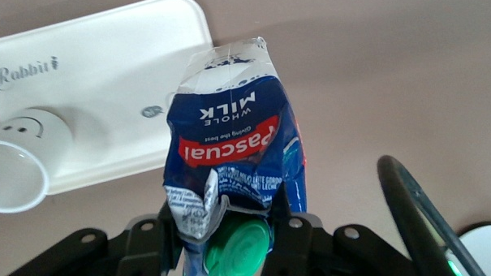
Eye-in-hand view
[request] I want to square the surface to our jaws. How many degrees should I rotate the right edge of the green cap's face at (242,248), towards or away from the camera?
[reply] Turn it towards the camera by 17°.
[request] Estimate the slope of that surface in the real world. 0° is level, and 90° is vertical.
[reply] 15°.
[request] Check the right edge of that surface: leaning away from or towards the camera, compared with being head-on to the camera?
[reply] Away from the camera.
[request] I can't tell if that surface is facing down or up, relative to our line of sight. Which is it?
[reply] Down.
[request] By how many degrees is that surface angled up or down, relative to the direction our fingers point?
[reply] Down by 5°.
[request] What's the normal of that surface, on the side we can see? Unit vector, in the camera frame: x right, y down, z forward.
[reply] [0.29, 0.35, -0.89]
